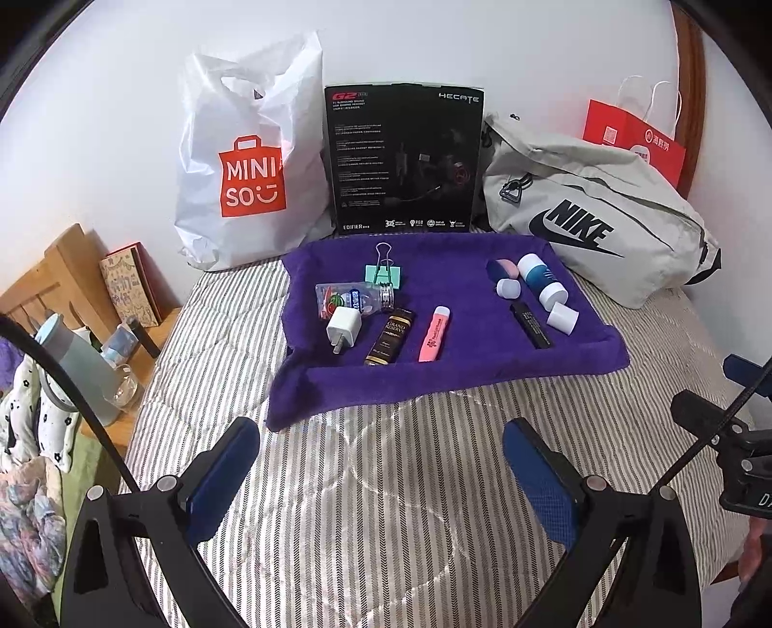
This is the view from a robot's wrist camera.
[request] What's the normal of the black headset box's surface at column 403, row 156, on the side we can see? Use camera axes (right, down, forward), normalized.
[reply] (0.05, 0.69, -0.72)
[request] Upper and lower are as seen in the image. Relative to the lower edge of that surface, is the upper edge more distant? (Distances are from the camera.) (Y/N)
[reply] N
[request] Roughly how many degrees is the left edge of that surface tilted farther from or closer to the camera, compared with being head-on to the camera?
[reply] 6° closer
